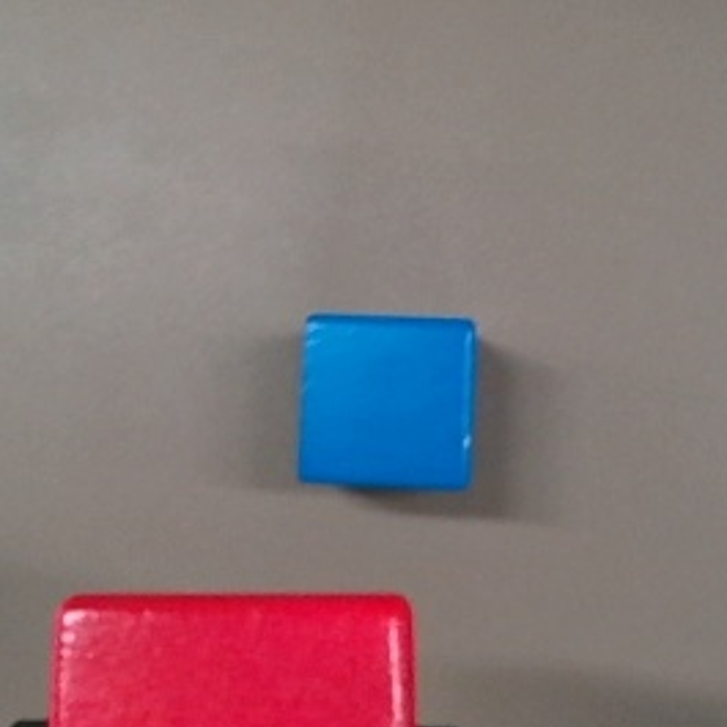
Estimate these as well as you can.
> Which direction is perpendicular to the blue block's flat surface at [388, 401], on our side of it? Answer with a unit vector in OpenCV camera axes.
[-0.10, -0.07, -0.99]
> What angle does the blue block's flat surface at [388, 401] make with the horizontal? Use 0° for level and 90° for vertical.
1 degree
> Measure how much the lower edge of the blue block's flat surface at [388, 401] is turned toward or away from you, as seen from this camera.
Toward by 2 degrees
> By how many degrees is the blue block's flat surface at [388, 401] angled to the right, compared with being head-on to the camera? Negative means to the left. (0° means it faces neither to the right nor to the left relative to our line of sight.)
-5
